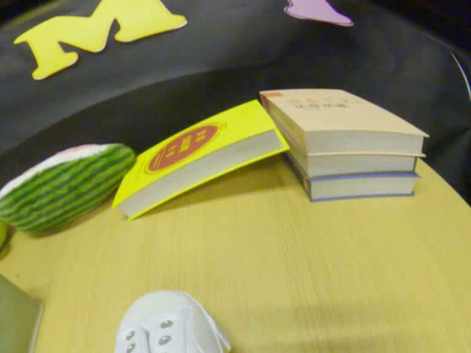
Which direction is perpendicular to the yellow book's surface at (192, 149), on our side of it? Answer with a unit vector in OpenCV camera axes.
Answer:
x=-0.49, y=-0.73, z=-0.48
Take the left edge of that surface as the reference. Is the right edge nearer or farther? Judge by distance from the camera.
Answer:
Nearer
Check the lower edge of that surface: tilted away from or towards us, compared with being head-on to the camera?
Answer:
Towards
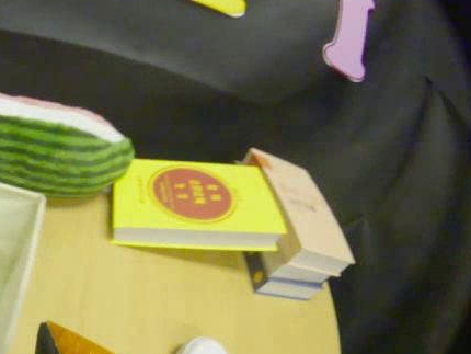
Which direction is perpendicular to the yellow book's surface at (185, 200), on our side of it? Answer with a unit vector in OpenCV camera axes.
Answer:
x=0.26, y=-0.78, z=-0.56
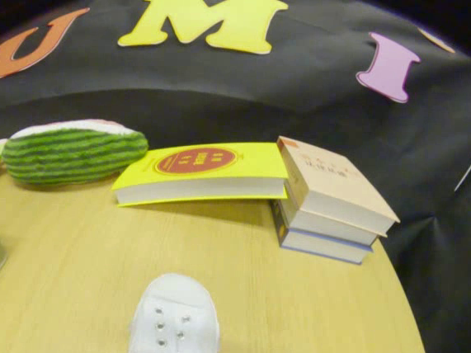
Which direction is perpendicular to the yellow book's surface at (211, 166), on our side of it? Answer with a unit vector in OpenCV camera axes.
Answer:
x=-0.05, y=-0.89, z=-0.45
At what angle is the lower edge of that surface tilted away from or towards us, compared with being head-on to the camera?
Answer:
Towards by 66°
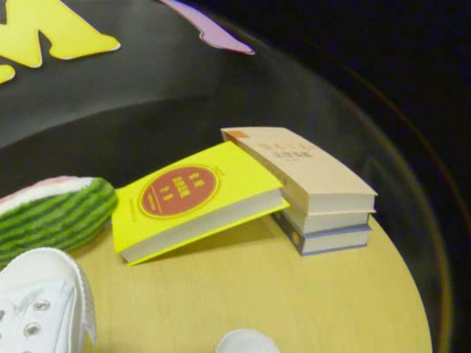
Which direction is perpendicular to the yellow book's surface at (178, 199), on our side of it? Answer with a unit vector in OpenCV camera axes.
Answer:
x=-0.29, y=-0.76, z=-0.58
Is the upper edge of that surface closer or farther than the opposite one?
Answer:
Farther
